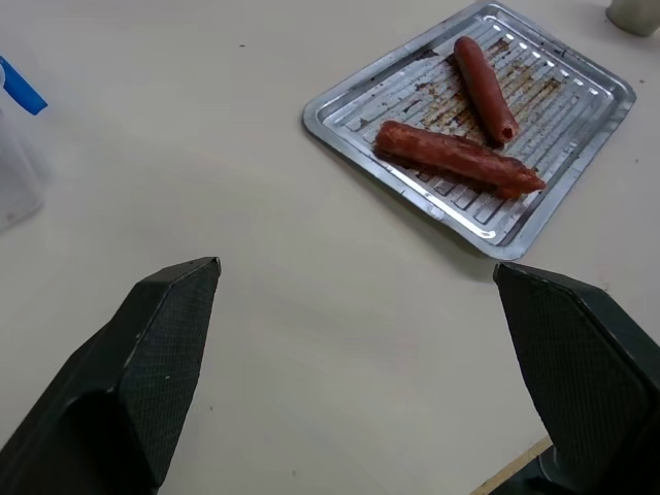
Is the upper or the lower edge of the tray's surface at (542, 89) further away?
upper

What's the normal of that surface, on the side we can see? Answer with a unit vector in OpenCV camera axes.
[0.14, -0.52, -0.84]

